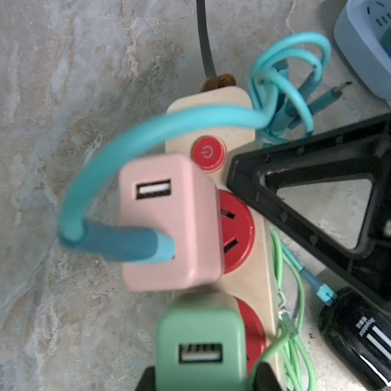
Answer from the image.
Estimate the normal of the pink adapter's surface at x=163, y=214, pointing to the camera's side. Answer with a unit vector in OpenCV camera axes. (-0.18, -0.17, -0.97)
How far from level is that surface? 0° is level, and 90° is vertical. 10°
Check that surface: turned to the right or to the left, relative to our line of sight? left
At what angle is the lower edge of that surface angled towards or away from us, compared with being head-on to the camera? 7° towards
